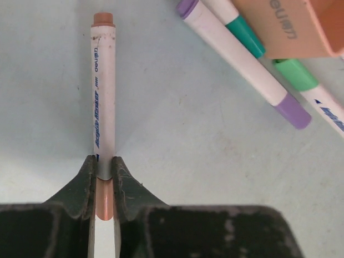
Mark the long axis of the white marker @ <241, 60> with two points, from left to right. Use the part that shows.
<181, 1> and <307, 125>

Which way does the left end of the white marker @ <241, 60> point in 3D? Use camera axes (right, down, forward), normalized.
x=-0.70, y=-0.53, z=-0.48

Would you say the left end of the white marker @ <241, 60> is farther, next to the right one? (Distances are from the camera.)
no

